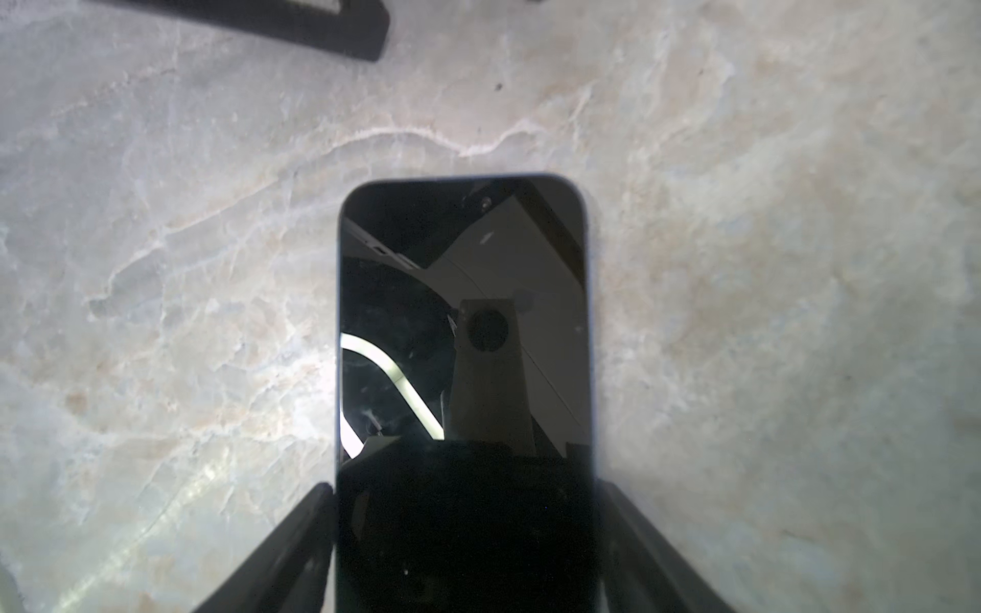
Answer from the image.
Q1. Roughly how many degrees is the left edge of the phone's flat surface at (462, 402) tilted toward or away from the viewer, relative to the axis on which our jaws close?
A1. 7 degrees away from the viewer

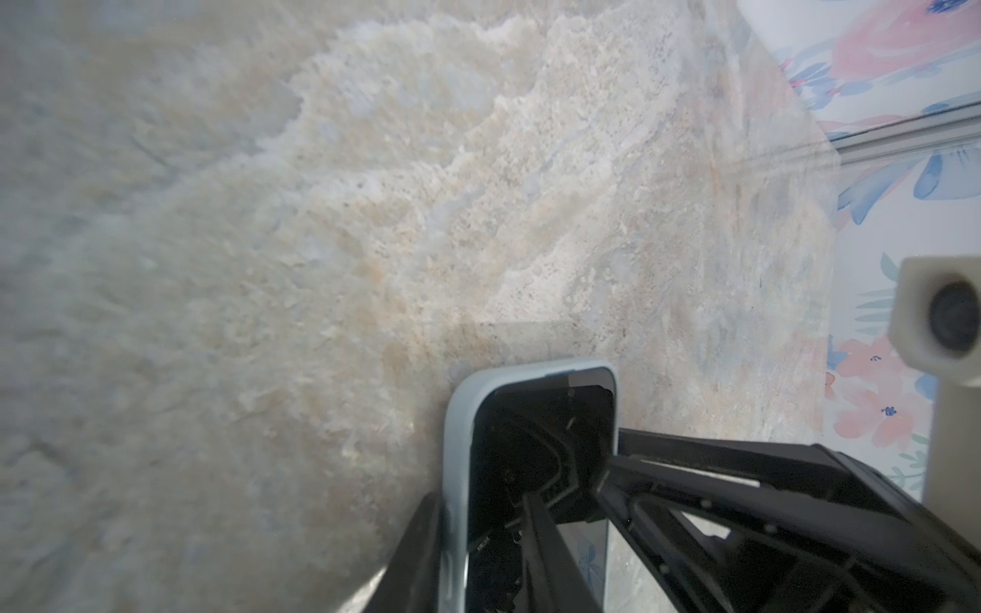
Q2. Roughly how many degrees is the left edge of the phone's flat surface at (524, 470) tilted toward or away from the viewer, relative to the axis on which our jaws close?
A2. 34 degrees toward the viewer

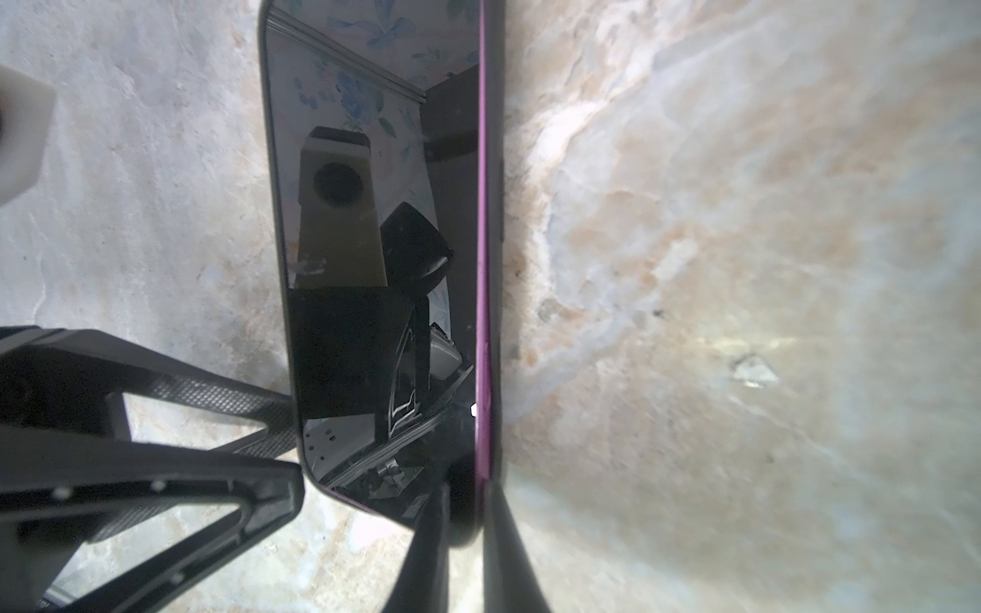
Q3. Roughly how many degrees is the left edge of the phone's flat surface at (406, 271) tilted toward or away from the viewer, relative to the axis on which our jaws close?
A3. 16 degrees away from the viewer

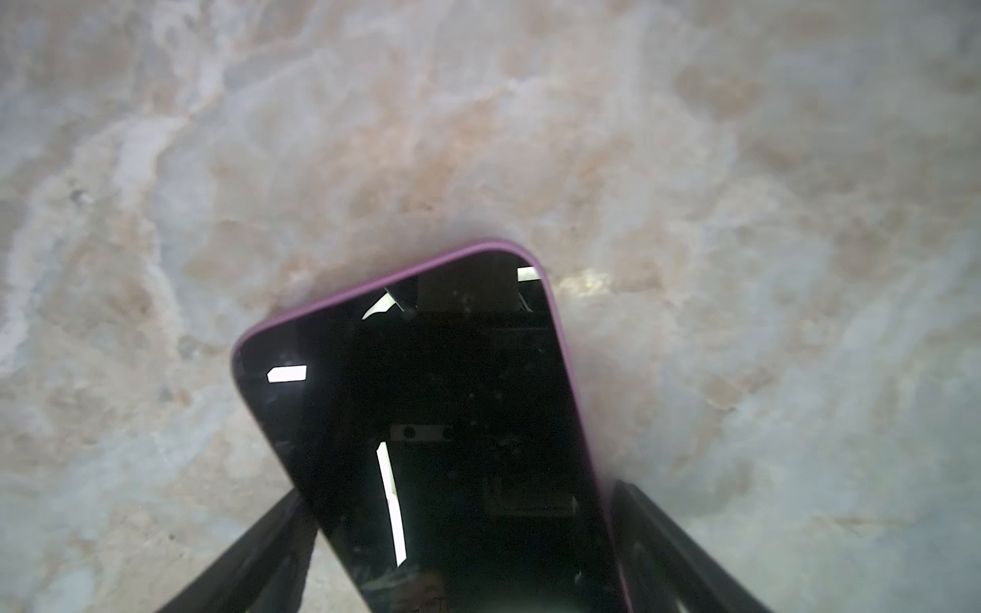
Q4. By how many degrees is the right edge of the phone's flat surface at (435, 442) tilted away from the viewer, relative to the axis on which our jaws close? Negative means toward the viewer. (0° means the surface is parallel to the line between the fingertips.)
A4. -1

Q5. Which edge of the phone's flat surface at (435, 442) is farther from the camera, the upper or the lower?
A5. the lower edge

